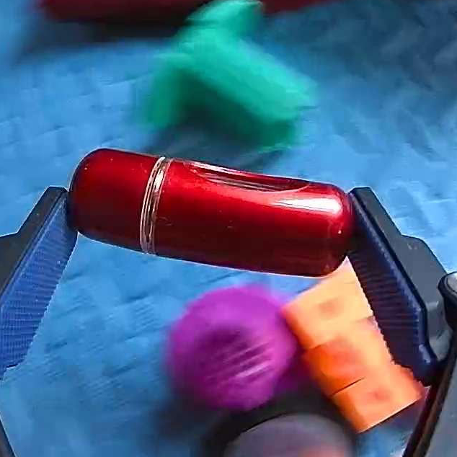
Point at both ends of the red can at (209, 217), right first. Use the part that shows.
(350, 240) and (70, 183)
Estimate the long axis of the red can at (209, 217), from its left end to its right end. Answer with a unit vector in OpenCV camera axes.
[0.98, 0.20, -0.04]
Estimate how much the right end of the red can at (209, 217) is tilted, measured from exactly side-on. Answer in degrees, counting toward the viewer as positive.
5
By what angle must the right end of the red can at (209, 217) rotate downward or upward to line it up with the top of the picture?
Turn it upward by 11°
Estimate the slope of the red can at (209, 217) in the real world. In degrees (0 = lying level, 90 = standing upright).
7°
